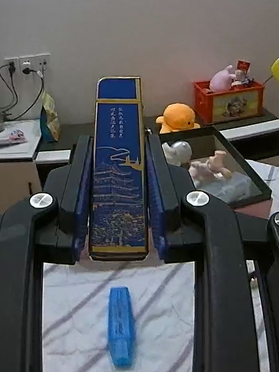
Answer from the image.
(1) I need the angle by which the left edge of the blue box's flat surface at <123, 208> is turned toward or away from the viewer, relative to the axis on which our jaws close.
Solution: Away by 4°
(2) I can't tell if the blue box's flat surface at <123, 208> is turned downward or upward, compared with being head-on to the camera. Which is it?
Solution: Up
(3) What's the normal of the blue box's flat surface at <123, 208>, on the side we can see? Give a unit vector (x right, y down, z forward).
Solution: x=0.02, y=-0.42, z=-0.91
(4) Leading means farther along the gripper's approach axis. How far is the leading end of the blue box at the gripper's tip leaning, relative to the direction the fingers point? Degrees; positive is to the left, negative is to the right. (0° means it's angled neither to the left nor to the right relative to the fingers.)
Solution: 0
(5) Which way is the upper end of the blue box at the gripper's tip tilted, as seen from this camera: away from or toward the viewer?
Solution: Away
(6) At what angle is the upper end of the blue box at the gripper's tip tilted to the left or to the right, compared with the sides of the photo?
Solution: Left by 1°
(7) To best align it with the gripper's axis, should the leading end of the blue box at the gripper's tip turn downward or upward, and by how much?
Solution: Turn it down by 29°
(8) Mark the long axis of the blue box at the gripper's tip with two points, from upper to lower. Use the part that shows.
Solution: <117, 77> and <119, 260>
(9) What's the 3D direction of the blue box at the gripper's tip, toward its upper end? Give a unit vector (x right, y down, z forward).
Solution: x=-0.05, y=-0.92, z=0.38
